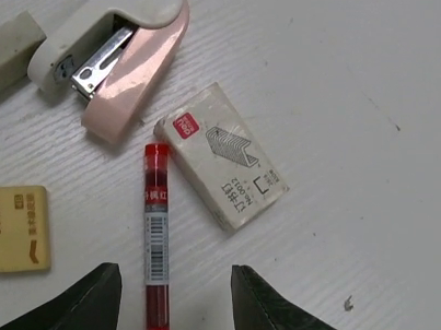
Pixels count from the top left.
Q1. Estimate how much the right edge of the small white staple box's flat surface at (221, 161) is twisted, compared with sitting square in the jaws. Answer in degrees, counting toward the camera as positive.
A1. -9

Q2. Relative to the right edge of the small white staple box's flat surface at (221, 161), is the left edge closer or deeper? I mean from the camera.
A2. Closer

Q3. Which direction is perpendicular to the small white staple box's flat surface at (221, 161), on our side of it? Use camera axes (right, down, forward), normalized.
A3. (0.22, -0.17, -0.96)

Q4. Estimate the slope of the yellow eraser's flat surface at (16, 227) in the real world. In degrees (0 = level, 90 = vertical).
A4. 1°

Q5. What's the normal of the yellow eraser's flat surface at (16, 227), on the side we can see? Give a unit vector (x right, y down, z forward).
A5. (0.23, -0.17, -0.96)

